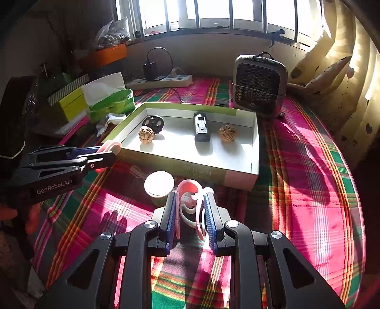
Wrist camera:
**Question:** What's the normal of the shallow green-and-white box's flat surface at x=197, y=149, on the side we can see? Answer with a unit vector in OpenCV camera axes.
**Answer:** x=-0.08, y=-0.69, z=-0.72

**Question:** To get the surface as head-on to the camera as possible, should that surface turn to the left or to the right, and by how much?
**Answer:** turn it 3° to the right

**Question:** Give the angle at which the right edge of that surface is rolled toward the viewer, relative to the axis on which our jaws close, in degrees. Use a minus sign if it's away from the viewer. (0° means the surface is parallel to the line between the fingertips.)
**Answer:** 5

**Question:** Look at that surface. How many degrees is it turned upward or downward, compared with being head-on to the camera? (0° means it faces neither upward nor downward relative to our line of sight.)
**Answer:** 45° upward

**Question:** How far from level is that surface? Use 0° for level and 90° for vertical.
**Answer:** 1°

